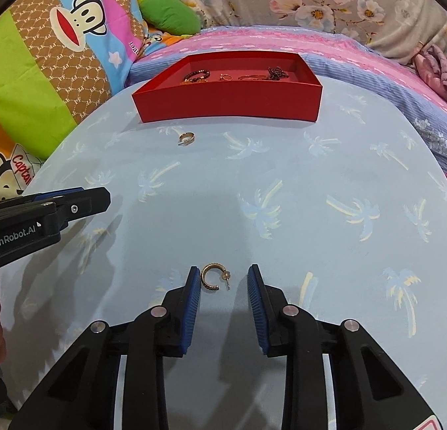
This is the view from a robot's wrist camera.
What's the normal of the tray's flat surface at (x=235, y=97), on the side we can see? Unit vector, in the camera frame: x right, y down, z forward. (-0.18, 0.84, -0.52)
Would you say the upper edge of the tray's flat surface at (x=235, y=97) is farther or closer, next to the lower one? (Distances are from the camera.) Closer.
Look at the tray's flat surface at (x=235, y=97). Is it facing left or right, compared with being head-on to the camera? Left.
